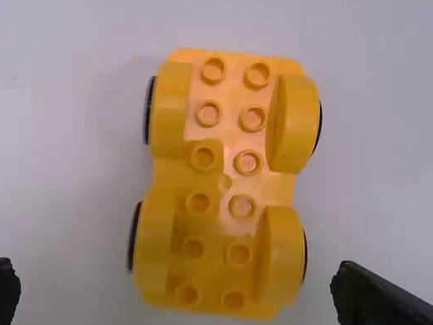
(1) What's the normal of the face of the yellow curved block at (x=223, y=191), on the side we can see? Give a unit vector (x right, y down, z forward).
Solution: (0.10, -0.03, -0.99)
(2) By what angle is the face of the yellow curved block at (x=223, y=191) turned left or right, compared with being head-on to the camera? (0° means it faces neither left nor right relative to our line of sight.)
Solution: right by 7°
